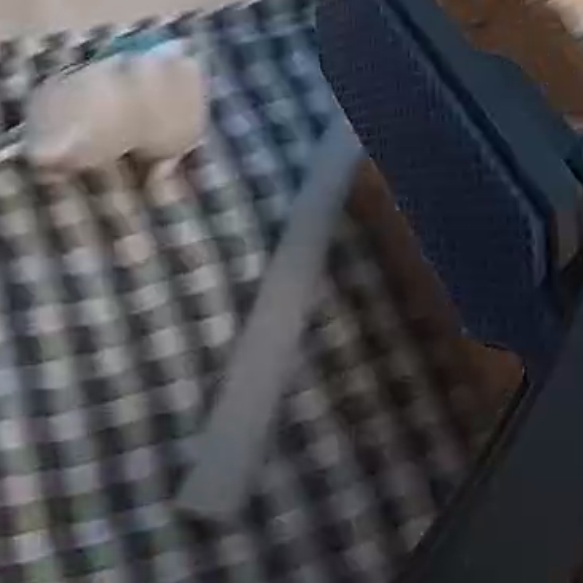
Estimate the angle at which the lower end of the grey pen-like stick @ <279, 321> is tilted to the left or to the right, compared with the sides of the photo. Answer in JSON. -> {"direction": "left", "degrees": 19}
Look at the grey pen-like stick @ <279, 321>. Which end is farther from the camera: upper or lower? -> Upper
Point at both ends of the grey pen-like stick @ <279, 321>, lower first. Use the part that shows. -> <200, 518> and <341, 116>
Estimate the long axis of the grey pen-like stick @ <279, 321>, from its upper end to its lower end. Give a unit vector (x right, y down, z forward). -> (-0.23, 0.84, -0.48)
